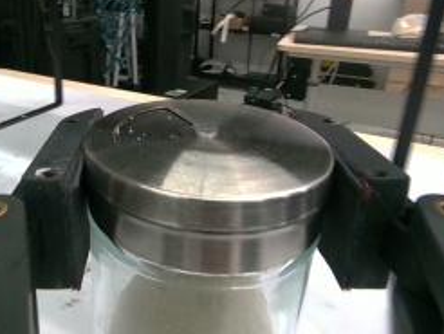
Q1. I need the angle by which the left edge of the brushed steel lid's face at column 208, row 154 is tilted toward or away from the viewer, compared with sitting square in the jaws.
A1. 1° toward the viewer

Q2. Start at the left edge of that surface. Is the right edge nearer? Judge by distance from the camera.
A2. no

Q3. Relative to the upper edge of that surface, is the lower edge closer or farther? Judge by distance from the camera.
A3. closer

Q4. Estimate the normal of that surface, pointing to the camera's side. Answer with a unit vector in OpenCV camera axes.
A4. (0.10, -0.87, -0.48)

